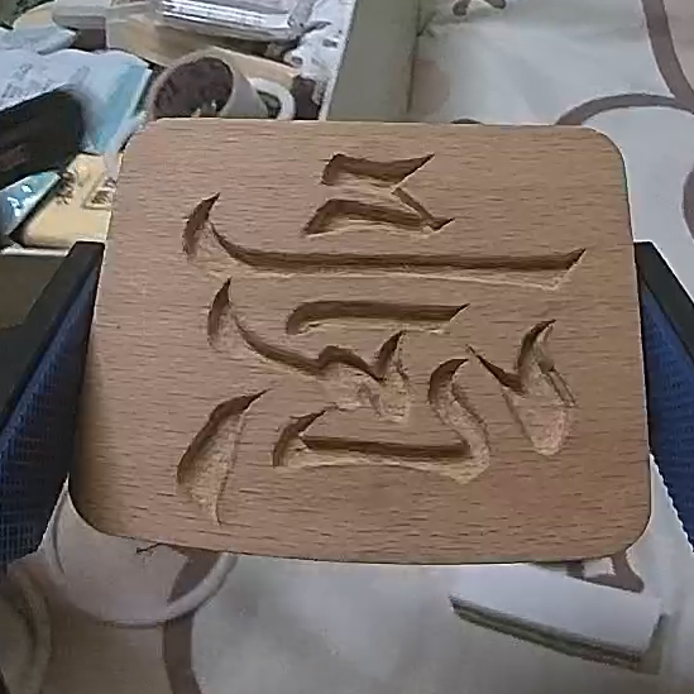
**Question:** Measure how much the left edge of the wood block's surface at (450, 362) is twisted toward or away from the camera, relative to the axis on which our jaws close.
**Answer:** away from the camera by 3°

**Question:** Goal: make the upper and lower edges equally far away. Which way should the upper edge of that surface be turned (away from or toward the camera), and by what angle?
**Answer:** turn it toward the camera by 10°

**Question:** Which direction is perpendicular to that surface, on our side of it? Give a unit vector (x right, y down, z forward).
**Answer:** [-0.06, -0.20, -0.98]

